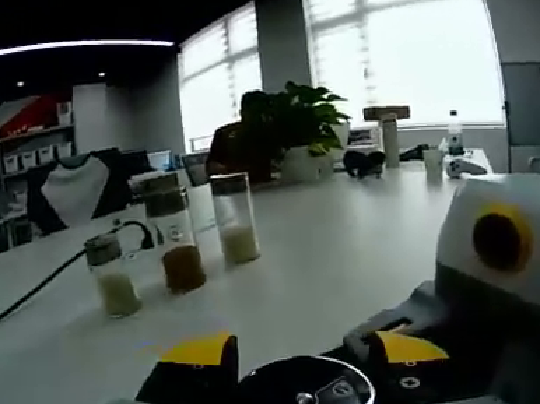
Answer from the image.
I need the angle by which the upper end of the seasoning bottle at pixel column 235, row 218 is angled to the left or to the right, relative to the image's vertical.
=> To the left by 9°.
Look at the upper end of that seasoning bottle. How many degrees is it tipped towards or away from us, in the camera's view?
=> Towards us by 15°.
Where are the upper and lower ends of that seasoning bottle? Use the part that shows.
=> column 229, row 173 and column 243, row 263
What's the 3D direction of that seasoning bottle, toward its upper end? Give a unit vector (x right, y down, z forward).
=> (-0.12, -0.97, -0.21)
